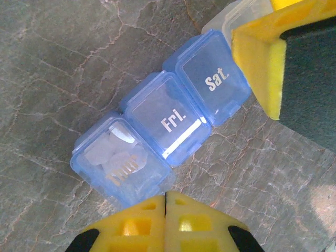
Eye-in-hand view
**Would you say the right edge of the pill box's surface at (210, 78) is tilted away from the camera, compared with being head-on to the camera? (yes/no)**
yes

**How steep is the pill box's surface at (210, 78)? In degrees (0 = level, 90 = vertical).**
1 degree

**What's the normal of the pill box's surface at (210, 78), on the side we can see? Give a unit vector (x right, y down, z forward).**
(0.39, 0.25, -0.89)

